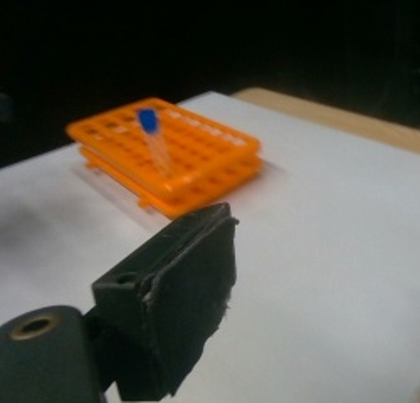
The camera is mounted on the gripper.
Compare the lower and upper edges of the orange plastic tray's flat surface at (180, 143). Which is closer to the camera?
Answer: lower
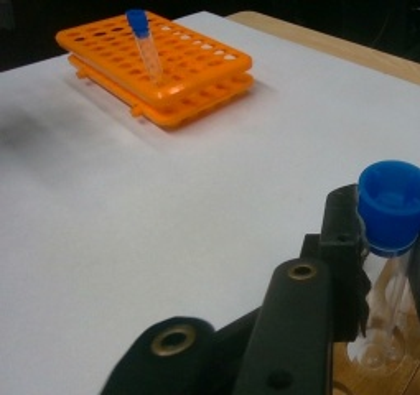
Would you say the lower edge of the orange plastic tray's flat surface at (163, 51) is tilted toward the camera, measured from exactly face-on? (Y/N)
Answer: Y
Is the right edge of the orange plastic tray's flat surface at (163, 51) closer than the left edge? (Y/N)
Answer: Y
